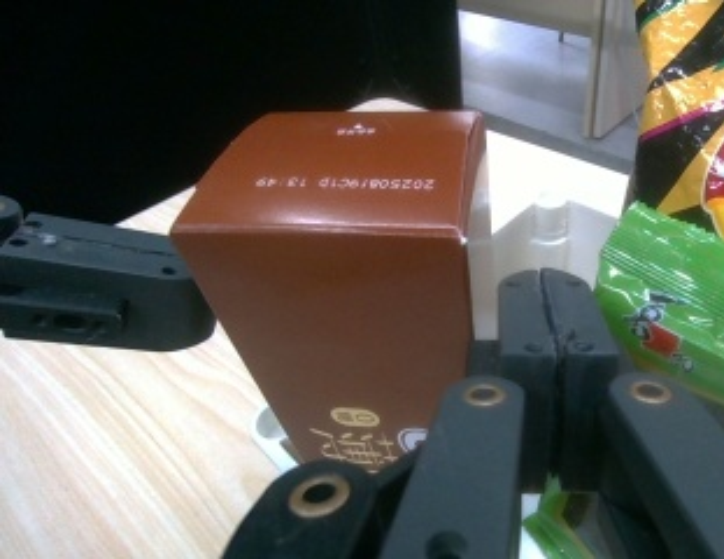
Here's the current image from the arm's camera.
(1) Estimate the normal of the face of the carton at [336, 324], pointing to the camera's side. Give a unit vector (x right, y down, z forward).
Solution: [-0.25, 0.67, -0.70]
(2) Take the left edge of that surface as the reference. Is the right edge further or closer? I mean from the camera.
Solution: Closer
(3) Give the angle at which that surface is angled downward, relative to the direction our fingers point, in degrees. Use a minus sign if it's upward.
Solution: 24
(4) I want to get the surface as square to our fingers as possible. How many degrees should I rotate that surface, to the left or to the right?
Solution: Turn it 5 degrees to the right
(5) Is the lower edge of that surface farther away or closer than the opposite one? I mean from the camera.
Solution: Farther away
